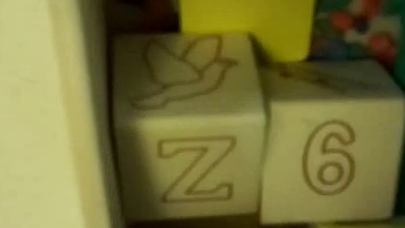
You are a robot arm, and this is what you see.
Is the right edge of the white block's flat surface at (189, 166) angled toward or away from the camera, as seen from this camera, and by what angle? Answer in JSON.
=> {"direction": "away", "degrees": 8}
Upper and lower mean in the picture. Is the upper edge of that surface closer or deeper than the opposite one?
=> Closer
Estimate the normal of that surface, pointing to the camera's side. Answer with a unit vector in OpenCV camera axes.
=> [0.14, 0.43, -0.89]
